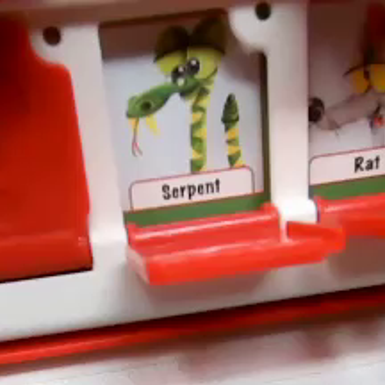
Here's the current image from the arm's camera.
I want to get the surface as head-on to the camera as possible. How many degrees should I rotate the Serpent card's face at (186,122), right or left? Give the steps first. Normal (right, down, forward): x=0.19, y=0.12, z=-0.98
Result: turn it 10° left
